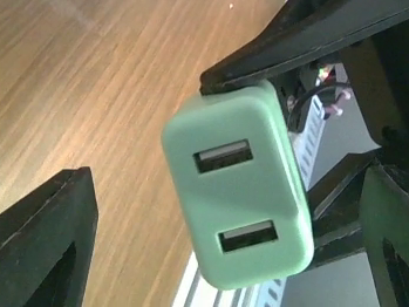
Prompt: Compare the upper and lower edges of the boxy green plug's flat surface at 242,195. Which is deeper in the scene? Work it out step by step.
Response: Normal (right, down, forward): [-0.10, 0.25, -0.96]
Result: The lower edge.

